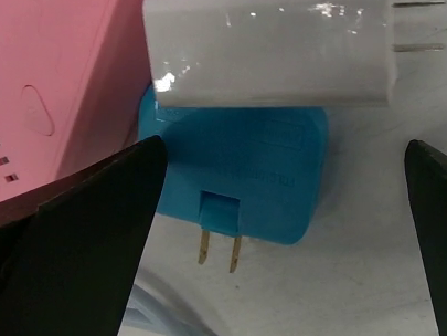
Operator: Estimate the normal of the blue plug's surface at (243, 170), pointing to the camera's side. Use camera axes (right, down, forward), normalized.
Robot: [-0.34, 0.41, -0.84]
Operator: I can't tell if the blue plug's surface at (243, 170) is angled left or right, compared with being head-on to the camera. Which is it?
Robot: left
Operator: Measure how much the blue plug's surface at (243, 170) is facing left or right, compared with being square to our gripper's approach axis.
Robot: 12° left
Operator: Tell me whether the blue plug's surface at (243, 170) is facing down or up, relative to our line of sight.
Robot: down
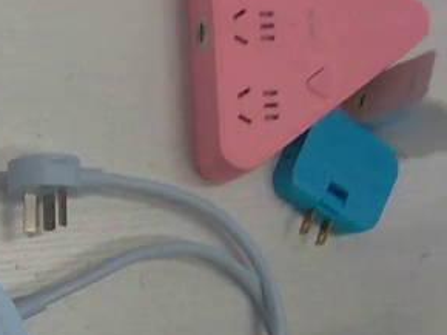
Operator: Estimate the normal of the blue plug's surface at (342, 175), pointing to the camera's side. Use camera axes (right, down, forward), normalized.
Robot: [0.58, -0.17, -0.79]
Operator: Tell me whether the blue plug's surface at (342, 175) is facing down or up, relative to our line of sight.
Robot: up
